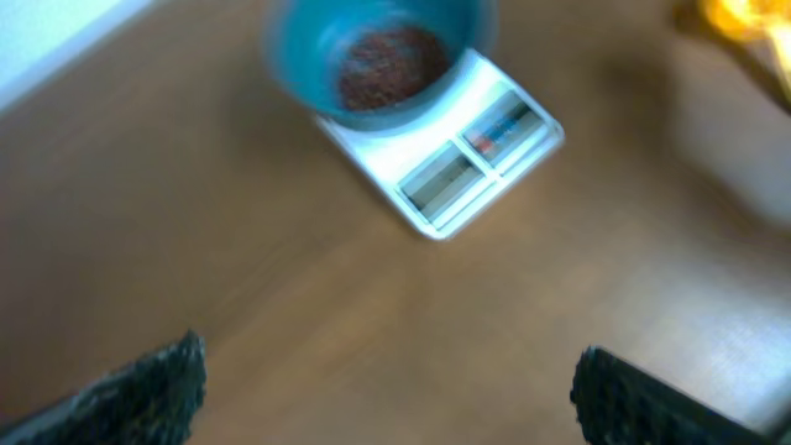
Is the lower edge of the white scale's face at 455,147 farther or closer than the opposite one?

closer

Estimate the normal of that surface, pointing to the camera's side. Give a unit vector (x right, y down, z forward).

x=-0.07, y=-0.20, z=-0.98

